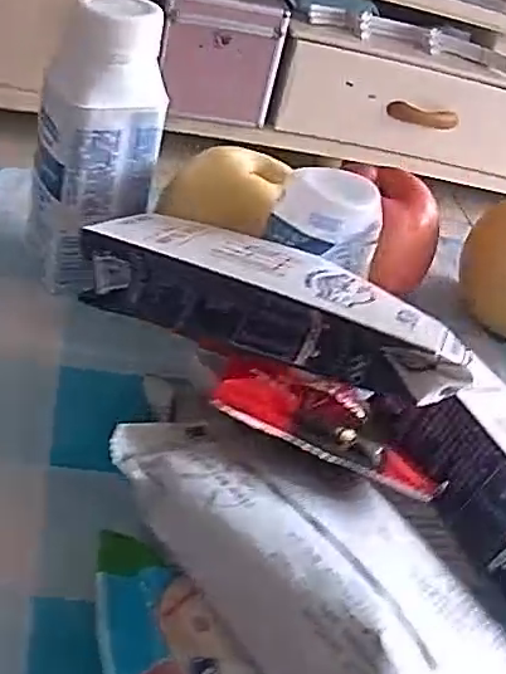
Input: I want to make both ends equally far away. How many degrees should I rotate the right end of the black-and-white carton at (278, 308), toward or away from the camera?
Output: turn it away from the camera by 10°
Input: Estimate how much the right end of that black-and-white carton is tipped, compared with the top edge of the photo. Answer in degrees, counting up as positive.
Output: -17
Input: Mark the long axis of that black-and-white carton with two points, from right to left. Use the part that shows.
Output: (482, 373) and (73, 244)
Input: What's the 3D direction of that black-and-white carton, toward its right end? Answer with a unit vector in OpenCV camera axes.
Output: [0.94, 0.30, -0.18]
